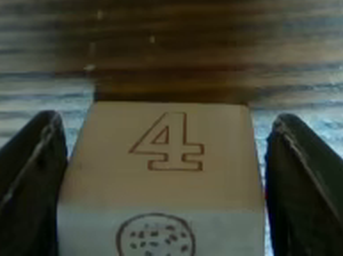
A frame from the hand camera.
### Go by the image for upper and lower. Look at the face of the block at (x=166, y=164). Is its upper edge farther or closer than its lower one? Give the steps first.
Normal (right, down, forward): (0.02, -0.84, -0.54)
Result: farther

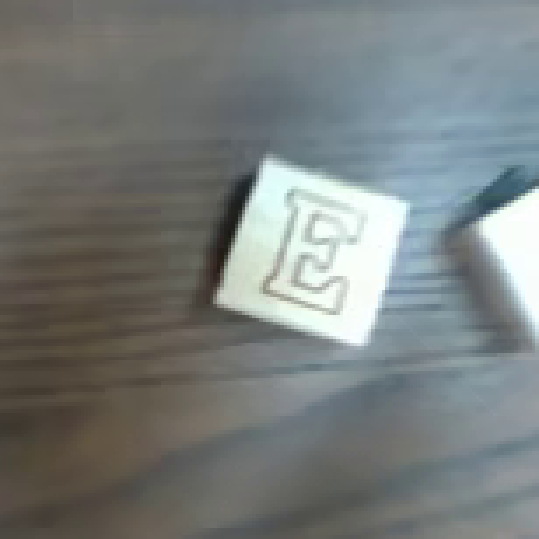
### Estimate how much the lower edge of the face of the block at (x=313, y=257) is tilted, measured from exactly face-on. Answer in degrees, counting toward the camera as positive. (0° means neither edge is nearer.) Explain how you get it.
Normal (right, down, forward): (0.02, -0.01, -1.00)
Result: 1

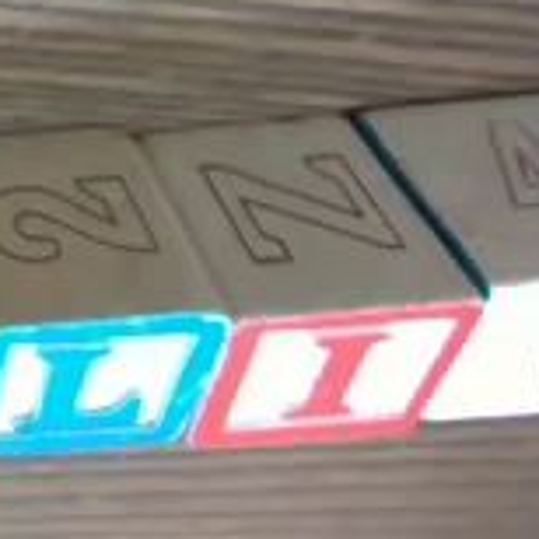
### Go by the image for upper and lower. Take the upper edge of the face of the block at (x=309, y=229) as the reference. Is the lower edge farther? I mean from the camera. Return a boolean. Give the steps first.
Normal (right, down, forward): (0.26, -0.60, -0.76)
Result: false

